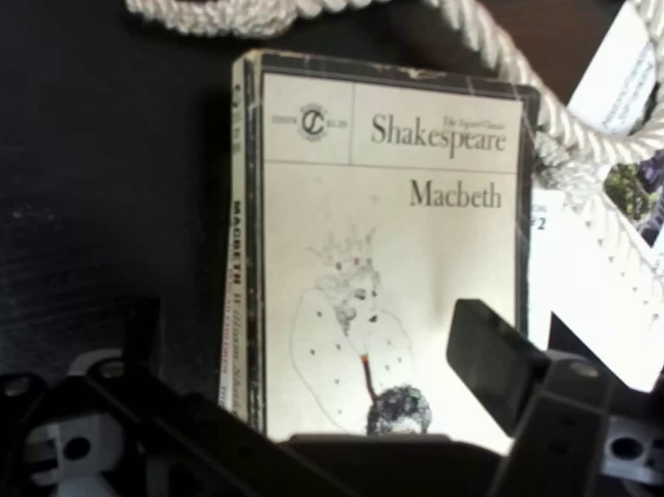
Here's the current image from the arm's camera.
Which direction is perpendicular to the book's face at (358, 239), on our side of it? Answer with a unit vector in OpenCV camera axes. x=0.53, y=0.01, z=-0.85
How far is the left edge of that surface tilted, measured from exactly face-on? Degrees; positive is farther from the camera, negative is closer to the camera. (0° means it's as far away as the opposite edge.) -34
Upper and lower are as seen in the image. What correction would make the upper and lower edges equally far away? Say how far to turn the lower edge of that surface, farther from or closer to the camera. 0 degrees.
